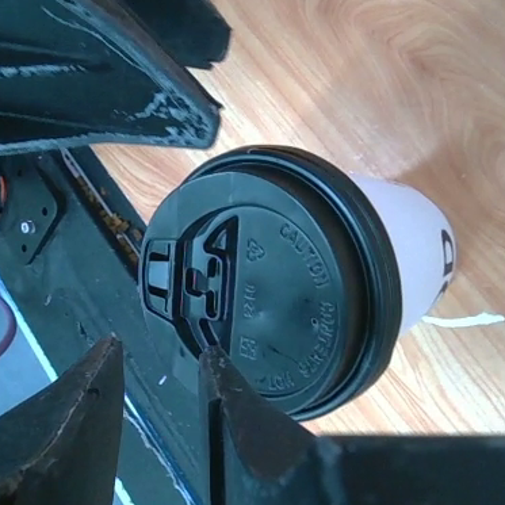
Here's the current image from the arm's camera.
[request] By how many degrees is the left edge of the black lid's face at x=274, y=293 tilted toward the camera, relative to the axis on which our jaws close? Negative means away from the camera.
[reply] -41
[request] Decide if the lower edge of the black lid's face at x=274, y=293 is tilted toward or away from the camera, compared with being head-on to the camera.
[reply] Away
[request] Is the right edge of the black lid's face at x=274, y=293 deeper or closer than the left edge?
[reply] Closer
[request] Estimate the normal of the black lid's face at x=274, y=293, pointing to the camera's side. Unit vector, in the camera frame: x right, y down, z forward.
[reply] [-0.58, 0.12, -0.81]
